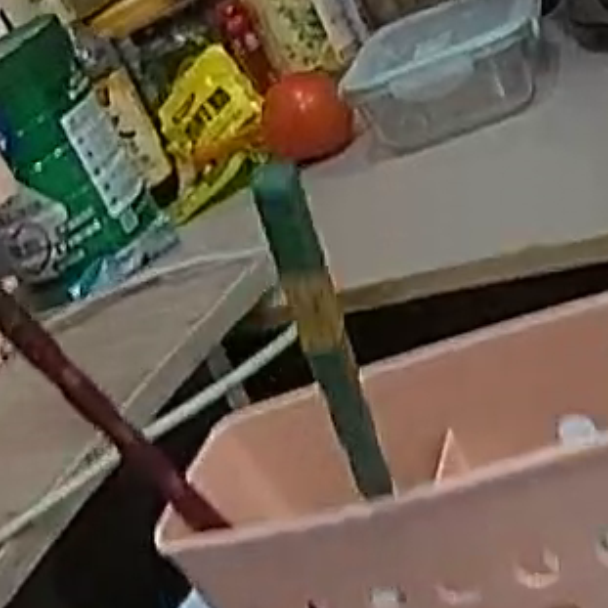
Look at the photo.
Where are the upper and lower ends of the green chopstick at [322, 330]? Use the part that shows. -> [268, 161] and [380, 499]
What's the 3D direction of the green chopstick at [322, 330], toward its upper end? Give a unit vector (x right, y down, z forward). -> x=-0.24, y=-0.69, z=-0.68
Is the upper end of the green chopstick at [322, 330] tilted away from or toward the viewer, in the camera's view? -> toward
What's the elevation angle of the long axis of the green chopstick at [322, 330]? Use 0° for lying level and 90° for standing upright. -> 64°
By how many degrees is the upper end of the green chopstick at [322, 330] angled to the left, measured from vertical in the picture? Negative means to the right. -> 18
